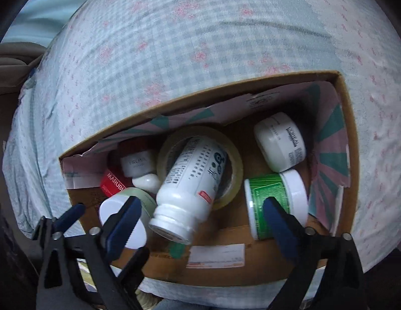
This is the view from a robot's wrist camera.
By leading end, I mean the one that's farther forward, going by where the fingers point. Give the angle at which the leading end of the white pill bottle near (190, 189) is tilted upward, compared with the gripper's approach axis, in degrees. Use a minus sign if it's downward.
40
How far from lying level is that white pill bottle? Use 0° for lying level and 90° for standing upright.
49 degrees
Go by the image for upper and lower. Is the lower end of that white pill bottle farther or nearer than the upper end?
Nearer
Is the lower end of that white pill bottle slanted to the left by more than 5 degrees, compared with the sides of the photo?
Yes
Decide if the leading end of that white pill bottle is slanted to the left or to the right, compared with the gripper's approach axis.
Right
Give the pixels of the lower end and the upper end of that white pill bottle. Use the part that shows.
(167, 239) and (212, 139)
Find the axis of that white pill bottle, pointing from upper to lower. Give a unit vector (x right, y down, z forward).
(-0.36, 0.76, -0.54)
